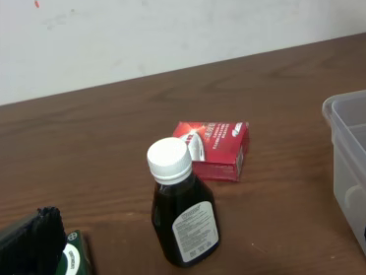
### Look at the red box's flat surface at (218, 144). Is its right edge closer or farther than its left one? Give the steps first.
Normal (right, down, forward): (-0.21, -0.70, -0.69)
Result: closer

